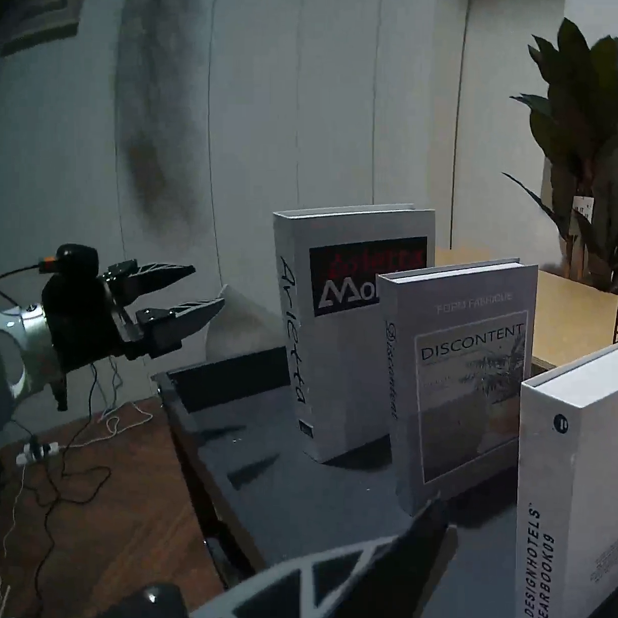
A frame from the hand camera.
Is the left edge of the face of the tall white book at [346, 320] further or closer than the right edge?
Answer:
closer
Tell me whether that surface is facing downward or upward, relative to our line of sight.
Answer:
down
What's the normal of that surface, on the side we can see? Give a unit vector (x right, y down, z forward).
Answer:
(0.46, 0.27, -0.85)
